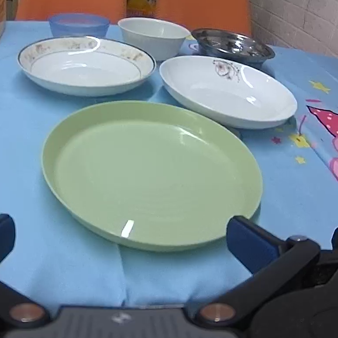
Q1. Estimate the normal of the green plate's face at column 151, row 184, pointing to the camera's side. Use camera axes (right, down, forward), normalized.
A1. x=0.18, y=-0.76, z=-0.63

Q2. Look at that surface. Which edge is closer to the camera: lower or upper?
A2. Lower.

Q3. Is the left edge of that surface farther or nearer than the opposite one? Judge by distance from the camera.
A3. Nearer.

